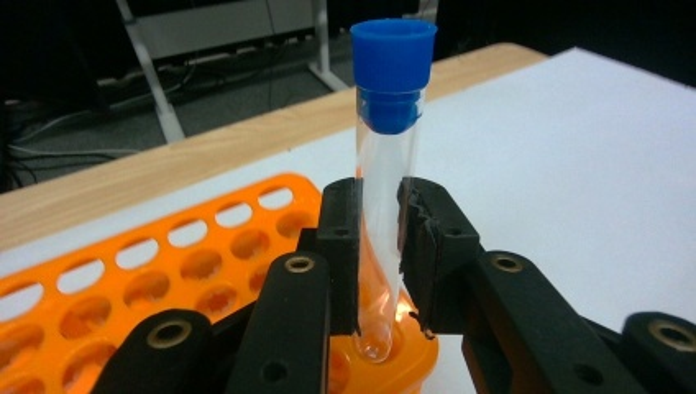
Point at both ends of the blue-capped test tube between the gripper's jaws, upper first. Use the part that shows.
<395, 20> and <373, 361>
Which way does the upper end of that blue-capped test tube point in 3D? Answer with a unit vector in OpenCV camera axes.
x=-0.01, y=-0.82, z=-0.57
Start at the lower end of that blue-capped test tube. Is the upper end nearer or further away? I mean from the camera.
Nearer
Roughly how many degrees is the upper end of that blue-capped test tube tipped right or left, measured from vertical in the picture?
Right by 4 degrees
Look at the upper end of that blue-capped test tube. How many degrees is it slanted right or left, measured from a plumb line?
Left by 1 degree
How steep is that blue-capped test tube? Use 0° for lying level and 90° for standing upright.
81 degrees
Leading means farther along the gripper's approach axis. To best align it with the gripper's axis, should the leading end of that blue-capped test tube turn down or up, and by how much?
Turn it up by 72 degrees
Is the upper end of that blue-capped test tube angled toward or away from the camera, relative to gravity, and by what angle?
Away by 8 degrees
